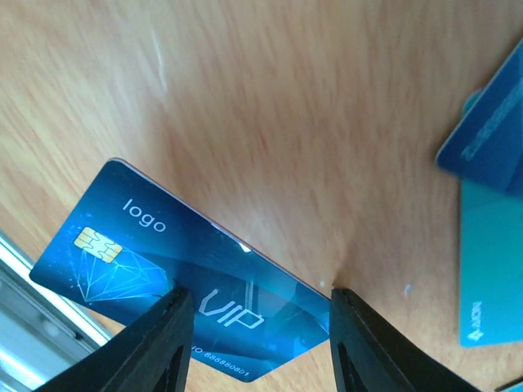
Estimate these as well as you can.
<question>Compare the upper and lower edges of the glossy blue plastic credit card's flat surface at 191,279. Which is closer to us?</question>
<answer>Upper.</answer>
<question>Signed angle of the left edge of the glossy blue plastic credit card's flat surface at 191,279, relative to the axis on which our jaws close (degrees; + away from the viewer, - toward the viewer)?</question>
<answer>1</answer>
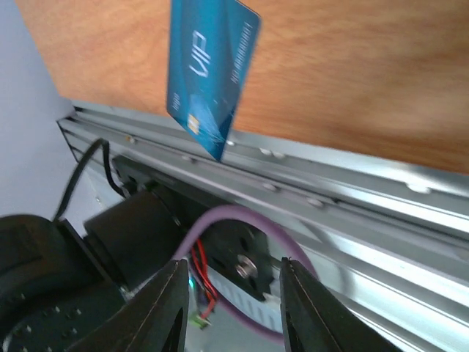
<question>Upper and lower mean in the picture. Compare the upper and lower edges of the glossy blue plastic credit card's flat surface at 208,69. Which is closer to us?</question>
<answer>Upper.</answer>
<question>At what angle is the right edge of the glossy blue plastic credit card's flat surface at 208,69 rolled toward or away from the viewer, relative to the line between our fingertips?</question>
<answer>44° toward.</answer>
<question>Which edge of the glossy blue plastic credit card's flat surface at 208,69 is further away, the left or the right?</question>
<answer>Left.</answer>
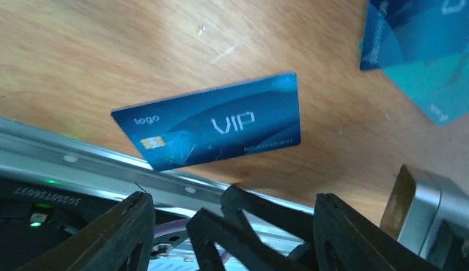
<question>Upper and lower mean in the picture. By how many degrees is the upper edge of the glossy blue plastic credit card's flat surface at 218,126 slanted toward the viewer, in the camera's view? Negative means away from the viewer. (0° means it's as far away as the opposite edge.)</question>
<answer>49</answer>
